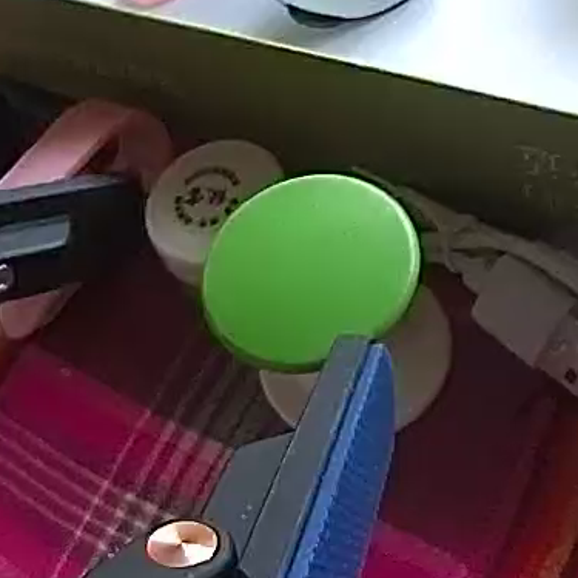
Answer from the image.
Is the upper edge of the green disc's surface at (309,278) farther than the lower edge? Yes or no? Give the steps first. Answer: Normal (right, down, forward): (-0.30, -0.49, -0.82)
Result: Yes.
